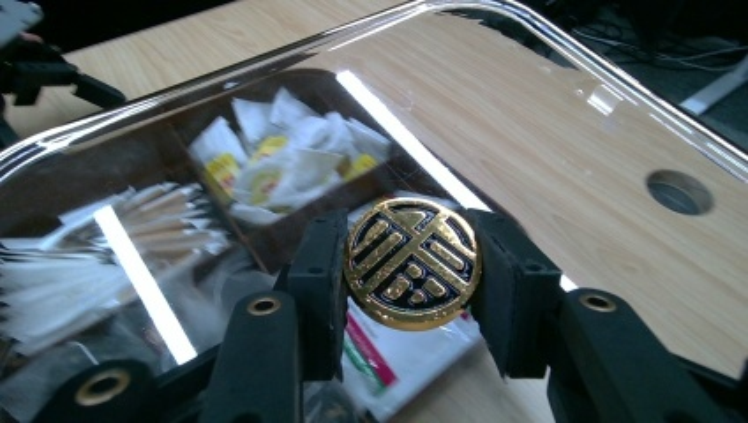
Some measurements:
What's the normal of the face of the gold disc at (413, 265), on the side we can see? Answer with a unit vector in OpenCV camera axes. (-0.05, -0.50, -0.86)
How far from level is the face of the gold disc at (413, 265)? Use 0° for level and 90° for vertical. 8°.
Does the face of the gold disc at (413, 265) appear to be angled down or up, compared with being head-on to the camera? Up.
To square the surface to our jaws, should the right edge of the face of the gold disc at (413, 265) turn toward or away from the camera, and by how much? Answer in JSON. {"turn": "away", "degrees": 3}
